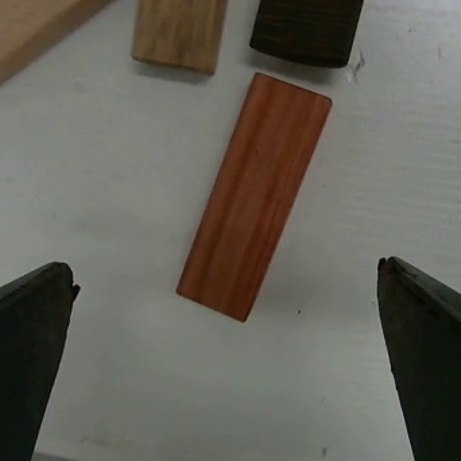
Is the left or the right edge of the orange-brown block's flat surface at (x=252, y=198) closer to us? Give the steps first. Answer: Normal (right, down, forward): [-0.22, 0.17, -0.96]
Result: Right.
